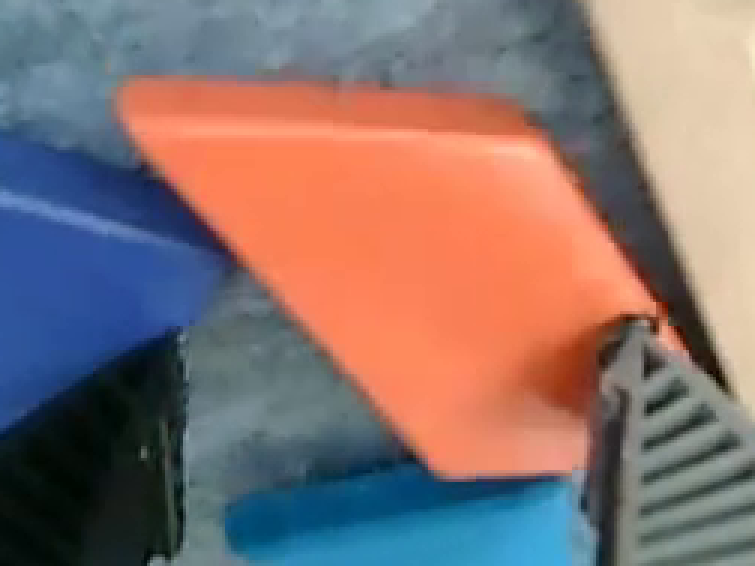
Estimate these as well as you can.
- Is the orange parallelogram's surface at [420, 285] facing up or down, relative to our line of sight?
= down
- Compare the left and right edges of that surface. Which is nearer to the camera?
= the left edge
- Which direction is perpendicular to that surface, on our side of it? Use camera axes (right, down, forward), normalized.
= [0.11, 0.73, -0.68]
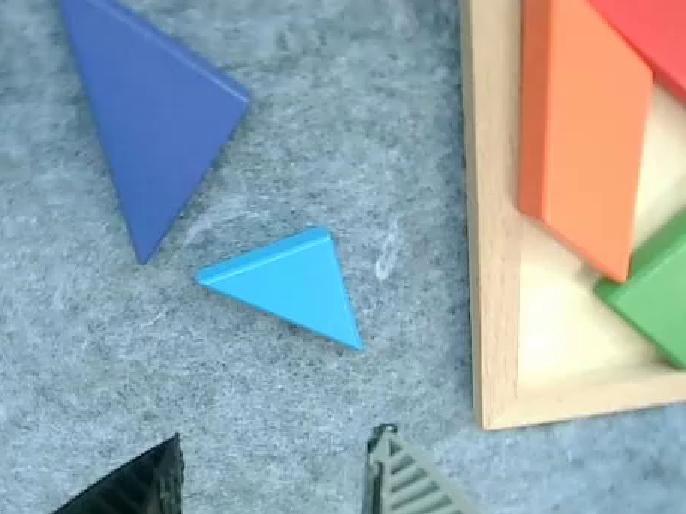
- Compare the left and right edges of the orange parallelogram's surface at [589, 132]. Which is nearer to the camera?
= the left edge
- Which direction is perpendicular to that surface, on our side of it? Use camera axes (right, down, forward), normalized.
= [0.16, 0.44, -0.88]
